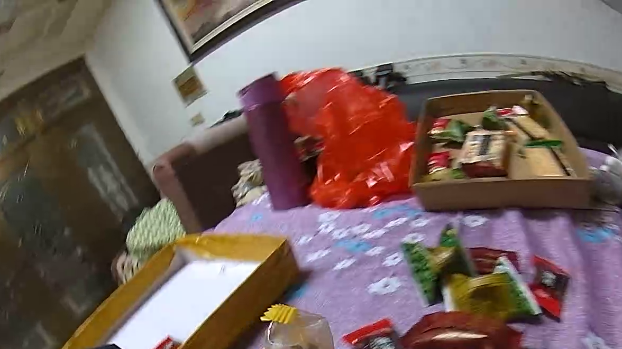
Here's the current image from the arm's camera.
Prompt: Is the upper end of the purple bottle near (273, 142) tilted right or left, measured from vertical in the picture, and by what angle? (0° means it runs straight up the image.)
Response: 18 deg left

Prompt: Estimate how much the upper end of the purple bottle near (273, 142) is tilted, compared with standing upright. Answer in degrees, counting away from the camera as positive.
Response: 6

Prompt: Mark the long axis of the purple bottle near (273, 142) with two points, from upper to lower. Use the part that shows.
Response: (251, 79) and (294, 208)

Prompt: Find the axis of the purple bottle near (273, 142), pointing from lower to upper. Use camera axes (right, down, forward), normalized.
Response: x=-0.26, y=-0.96, z=-0.14

